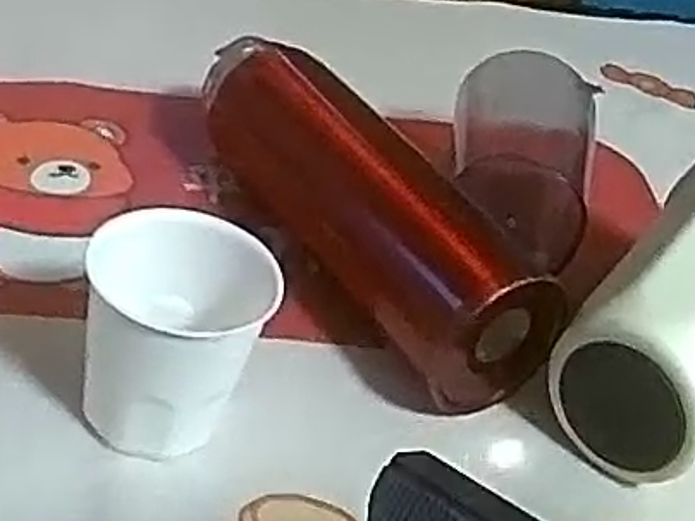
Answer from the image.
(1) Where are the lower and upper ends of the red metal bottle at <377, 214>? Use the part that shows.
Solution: <529, 377> and <220, 54>
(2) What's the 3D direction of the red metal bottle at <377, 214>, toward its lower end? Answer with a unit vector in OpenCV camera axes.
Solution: [0.54, 0.59, -0.60]
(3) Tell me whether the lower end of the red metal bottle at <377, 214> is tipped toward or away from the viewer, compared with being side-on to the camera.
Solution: toward the viewer
